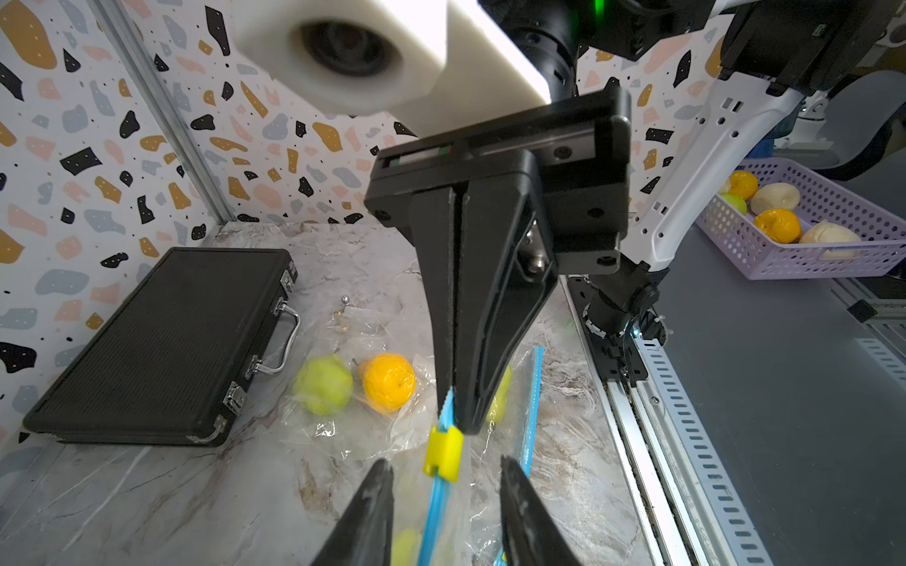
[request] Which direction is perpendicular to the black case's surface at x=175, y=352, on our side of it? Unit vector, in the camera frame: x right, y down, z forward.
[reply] [0.04, -0.70, -0.71]
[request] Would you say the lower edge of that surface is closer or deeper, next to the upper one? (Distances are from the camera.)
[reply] closer
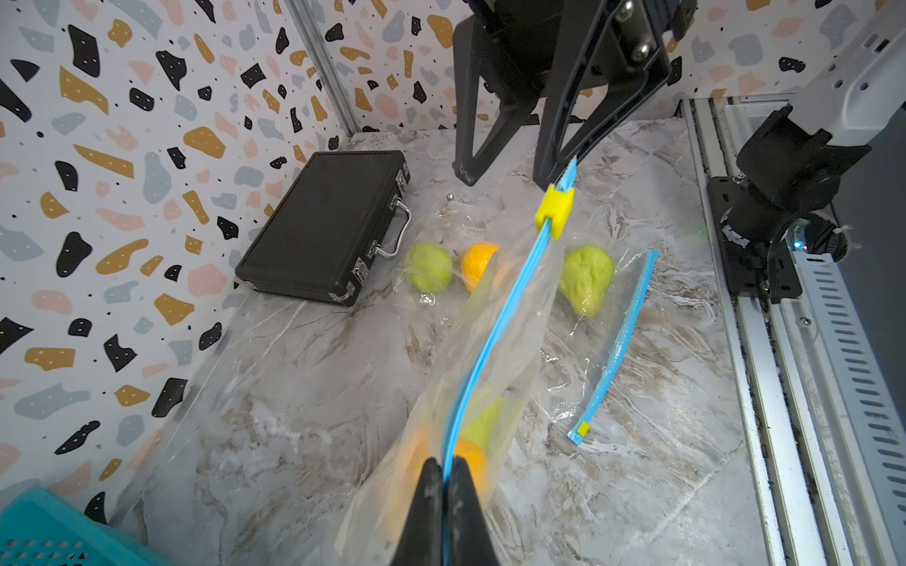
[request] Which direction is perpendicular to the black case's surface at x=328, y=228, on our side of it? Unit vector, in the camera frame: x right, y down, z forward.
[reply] [-0.17, -0.56, -0.81]
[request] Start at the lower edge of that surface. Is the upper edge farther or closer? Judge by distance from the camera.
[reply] farther
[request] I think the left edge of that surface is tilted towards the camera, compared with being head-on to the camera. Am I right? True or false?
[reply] false
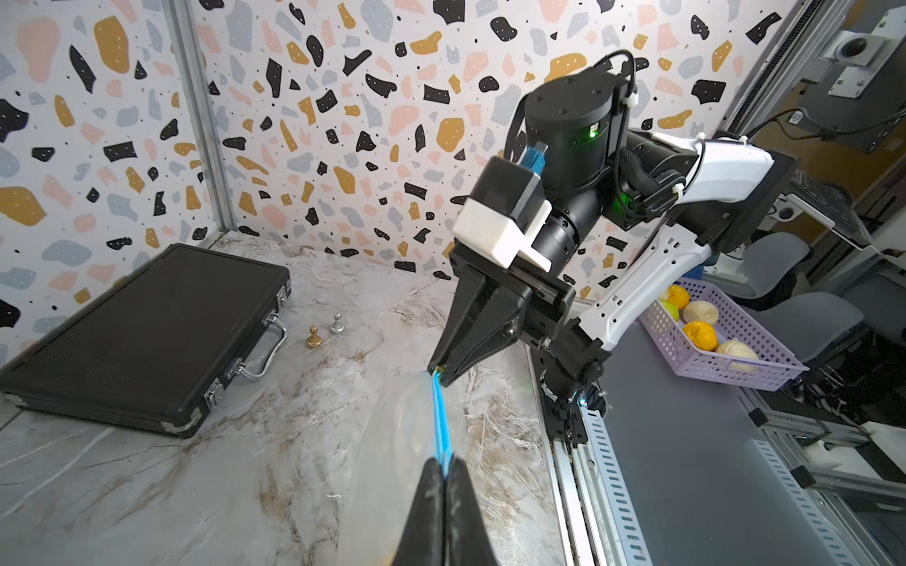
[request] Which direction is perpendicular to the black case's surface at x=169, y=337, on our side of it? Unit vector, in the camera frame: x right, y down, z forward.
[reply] [0.23, -0.77, -0.59]
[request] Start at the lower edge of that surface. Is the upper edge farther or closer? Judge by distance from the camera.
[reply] farther
